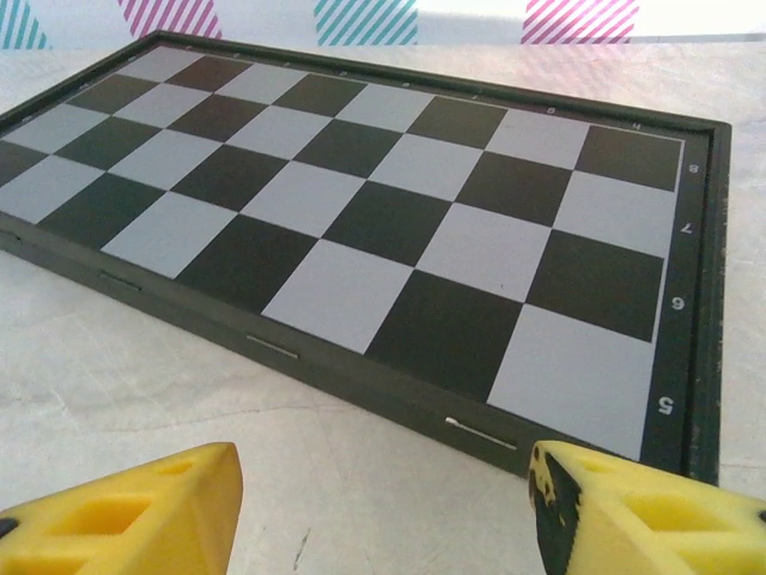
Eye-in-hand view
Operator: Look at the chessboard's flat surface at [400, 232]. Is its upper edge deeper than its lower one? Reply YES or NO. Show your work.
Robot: Normal (right, down, forward): [-0.05, -0.64, -0.76]
Result: YES
